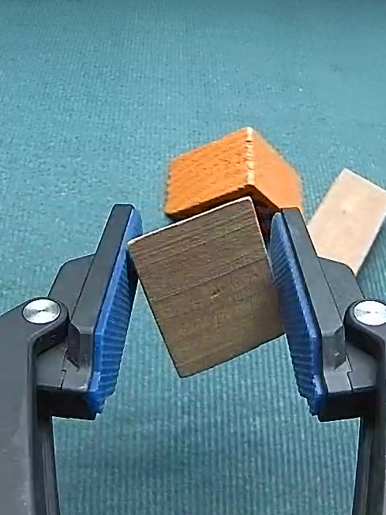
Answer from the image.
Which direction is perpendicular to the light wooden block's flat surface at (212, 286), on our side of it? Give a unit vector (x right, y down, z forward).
[0.14, 0.24, -0.96]
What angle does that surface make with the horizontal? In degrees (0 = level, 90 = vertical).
40 degrees.
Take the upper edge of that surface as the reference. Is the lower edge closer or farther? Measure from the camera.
Farther.
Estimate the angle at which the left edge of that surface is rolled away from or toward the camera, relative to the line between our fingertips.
8 degrees toward.
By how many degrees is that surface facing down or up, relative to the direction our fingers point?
21 degrees up.
